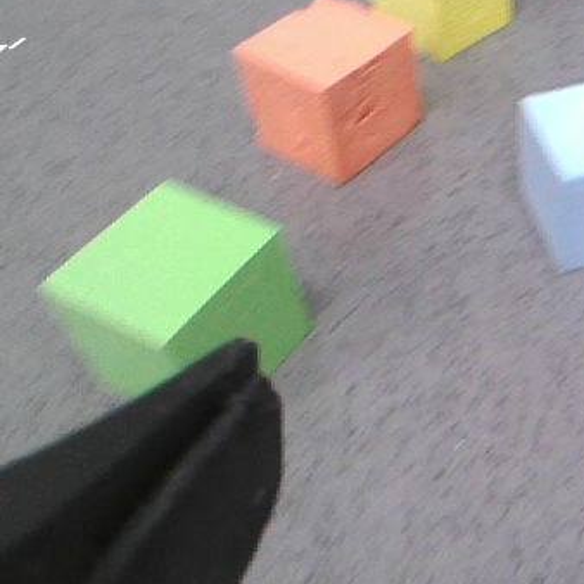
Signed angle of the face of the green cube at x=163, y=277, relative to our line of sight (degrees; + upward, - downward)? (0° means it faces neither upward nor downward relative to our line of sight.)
42

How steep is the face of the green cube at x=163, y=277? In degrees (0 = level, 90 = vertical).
1°

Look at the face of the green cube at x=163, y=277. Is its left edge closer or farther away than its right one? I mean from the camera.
farther away

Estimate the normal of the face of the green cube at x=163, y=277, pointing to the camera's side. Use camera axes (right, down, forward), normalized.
(-0.23, -0.62, -0.75)

